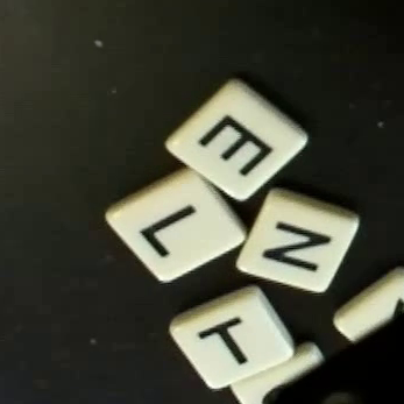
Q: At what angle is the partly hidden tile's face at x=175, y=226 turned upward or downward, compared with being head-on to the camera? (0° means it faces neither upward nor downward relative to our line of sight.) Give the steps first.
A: Normal (right, down, forward): x=-0.13, y=0.50, z=-0.86
Result: Downward by 32°.
